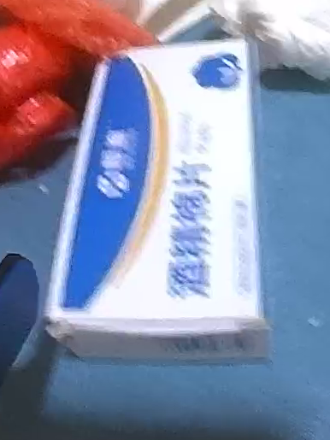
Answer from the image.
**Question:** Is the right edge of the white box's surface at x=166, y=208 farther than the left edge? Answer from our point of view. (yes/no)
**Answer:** no

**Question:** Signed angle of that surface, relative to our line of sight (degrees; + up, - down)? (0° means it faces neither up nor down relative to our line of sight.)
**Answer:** 32

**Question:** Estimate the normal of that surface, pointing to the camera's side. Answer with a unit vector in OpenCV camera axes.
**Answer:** (-0.18, -0.50, -0.84)

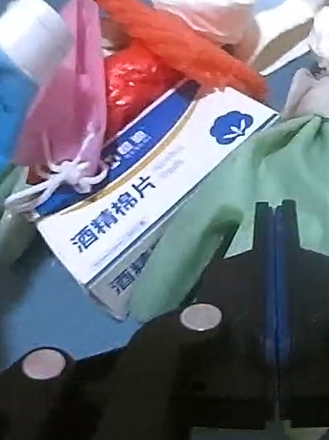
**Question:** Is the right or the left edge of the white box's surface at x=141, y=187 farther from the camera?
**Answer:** the left edge

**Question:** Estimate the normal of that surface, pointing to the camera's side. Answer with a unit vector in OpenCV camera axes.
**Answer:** (-0.35, -0.52, -0.78)

